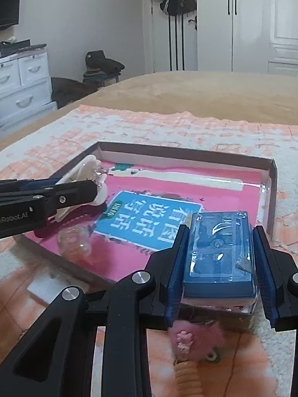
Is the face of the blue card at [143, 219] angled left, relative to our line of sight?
yes

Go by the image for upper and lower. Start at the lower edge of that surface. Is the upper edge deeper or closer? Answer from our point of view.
deeper

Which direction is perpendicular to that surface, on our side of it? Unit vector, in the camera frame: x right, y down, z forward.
x=-0.18, y=-0.77, z=-0.61

